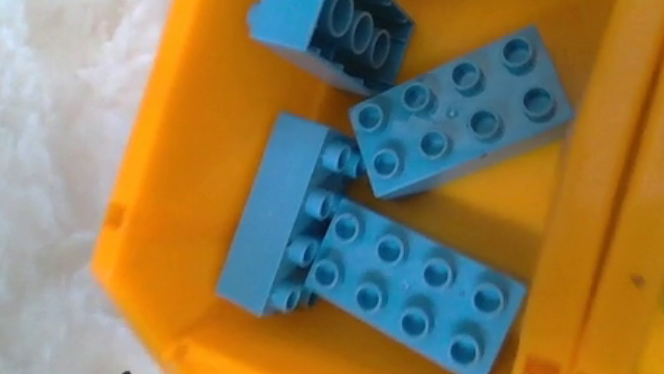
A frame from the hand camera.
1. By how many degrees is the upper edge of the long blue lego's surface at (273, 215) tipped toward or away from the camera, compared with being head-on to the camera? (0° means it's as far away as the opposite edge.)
4 degrees away from the camera
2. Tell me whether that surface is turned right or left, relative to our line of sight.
left
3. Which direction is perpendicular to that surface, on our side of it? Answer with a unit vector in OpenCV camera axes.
(-0.36, -0.11, -0.92)
